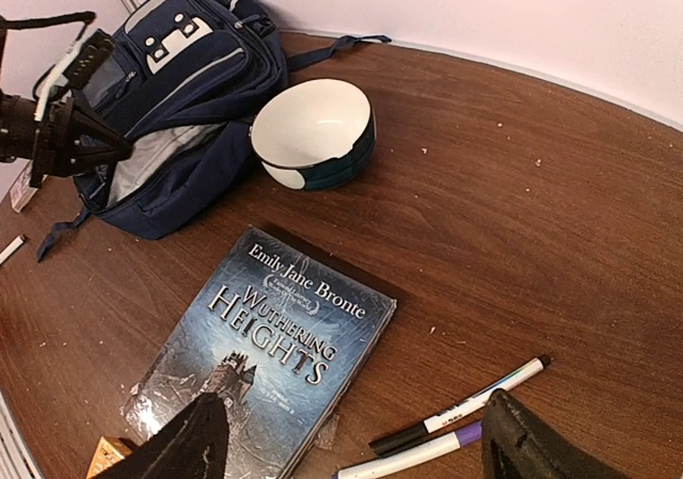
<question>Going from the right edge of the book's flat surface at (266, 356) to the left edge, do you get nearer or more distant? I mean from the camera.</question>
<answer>More distant.</answer>
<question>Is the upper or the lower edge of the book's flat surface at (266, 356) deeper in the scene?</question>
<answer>Upper.</answer>
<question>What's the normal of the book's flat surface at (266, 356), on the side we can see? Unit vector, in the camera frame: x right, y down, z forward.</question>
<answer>[-0.22, -0.46, -0.86]</answer>
